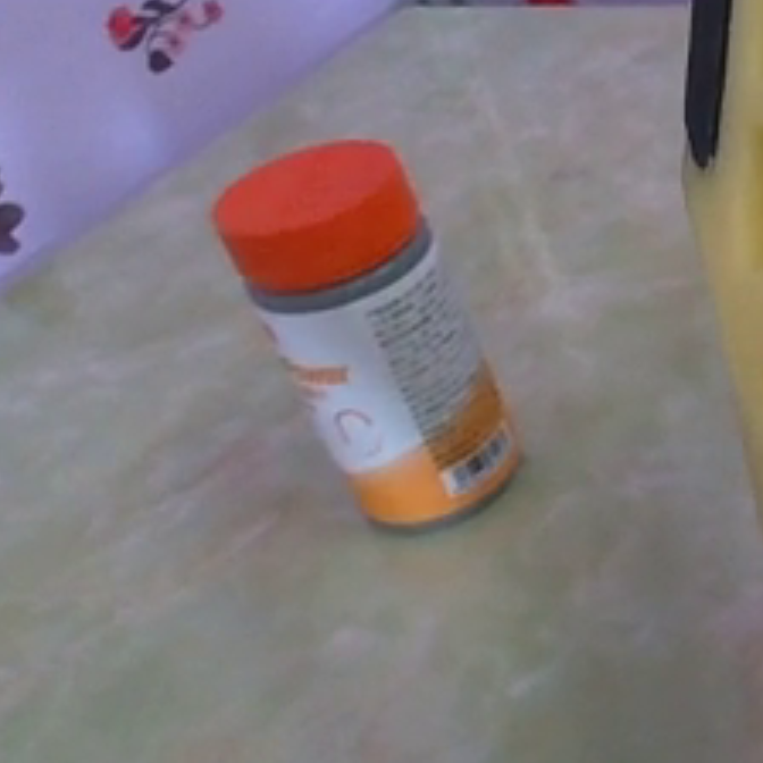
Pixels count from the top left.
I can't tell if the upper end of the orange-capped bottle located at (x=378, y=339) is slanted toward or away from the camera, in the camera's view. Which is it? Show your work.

Ends: upper (x=294, y=152); lower (x=458, y=516)
Axis, lower to upper (right, down, forward): x=-0.35, y=-0.81, z=-0.46
Result: toward

